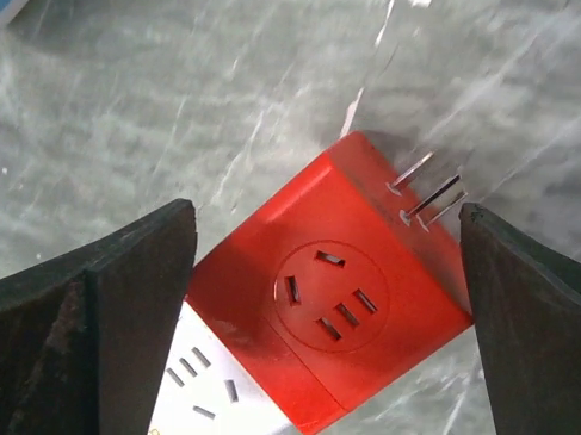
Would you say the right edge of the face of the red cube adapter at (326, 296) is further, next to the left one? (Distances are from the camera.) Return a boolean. False
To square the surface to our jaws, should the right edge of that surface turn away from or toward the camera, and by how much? Turn it 10 degrees away from the camera.
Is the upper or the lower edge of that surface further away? Lower.
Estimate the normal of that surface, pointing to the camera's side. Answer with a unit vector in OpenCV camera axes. [-0.28, 0.31, -0.91]
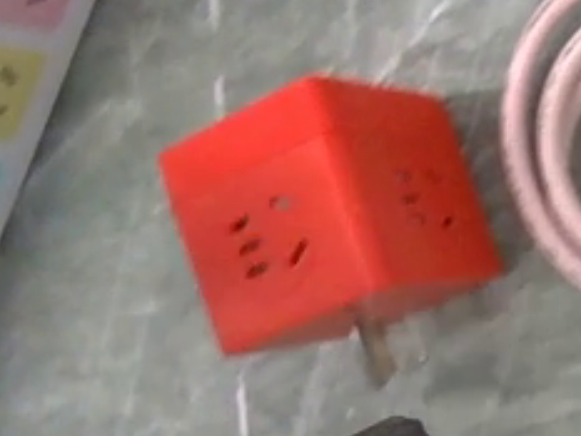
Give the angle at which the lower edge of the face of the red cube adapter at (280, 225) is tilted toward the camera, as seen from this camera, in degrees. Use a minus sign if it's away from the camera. -1
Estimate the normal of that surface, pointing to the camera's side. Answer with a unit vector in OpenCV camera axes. [-0.66, 0.01, -0.75]
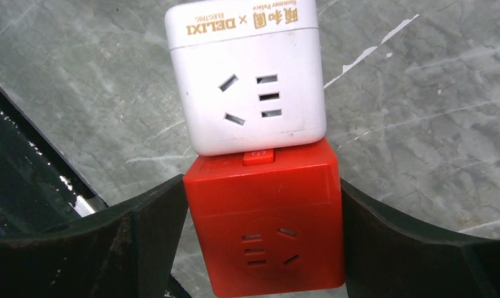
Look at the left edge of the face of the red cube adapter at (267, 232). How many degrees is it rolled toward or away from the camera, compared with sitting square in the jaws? 1 degree away.
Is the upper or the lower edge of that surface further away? Lower.
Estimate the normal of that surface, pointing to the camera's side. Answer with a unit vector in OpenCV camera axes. [-0.09, 0.31, -0.95]
